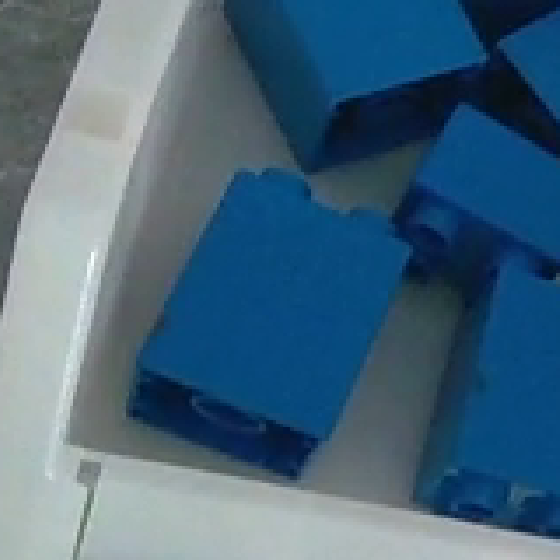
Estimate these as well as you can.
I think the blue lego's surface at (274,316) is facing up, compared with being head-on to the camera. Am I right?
Yes.
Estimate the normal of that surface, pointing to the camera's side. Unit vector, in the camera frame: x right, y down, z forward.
x=0.14, y=-0.34, z=-0.93
